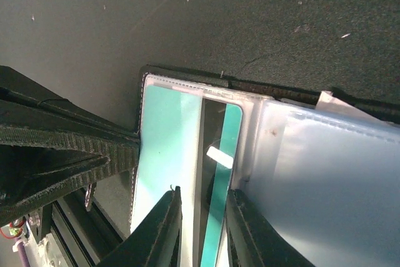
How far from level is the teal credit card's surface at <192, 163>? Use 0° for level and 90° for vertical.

0°.

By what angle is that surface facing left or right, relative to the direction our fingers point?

43° left.

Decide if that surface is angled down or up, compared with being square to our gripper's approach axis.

Up.

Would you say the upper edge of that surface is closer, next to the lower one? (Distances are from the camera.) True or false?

True.

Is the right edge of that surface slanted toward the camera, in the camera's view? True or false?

True.

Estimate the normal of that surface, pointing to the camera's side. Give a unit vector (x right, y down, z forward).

x=-0.66, y=0.11, z=-0.74

